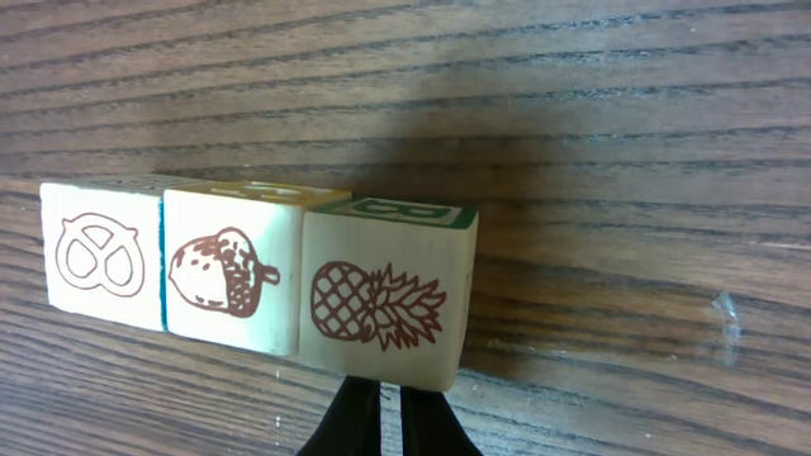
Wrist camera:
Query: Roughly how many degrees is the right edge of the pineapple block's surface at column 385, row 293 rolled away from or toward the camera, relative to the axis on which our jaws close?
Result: 12 deg toward.
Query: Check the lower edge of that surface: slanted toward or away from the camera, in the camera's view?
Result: Away.
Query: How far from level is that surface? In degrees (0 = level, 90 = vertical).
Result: 1 deg.
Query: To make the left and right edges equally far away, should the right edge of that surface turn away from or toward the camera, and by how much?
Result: Turn it 16 deg away from the camera.
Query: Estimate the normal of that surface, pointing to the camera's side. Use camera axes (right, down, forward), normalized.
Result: x=-0.21, y=0.15, z=-0.97
